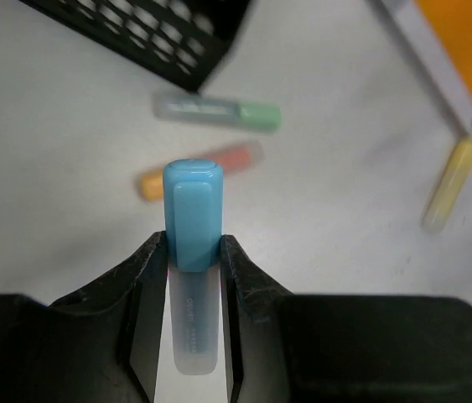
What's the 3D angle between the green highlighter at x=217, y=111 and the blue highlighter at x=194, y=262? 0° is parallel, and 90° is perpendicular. 81 deg
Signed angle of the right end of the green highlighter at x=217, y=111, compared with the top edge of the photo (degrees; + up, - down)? -7
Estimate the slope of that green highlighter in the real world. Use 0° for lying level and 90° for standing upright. 6 deg
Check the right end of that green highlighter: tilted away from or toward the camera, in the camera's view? away
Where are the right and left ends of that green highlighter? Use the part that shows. x=281, y=119 and x=154, y=103
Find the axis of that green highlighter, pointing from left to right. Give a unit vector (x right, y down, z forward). x=0.96, y=0.07, z=0.28
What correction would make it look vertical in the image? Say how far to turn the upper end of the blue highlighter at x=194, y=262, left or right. turn it right by 1 deg
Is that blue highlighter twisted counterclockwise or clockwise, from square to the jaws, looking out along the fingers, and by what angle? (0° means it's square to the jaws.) 0 deg
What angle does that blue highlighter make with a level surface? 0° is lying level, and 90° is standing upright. 30 deg
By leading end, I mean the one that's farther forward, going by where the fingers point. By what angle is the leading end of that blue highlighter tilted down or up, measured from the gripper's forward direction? up by 68 deg
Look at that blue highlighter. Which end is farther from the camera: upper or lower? lower
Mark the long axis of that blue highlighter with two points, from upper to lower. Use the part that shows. x=192, y=159 and x=197, y=374
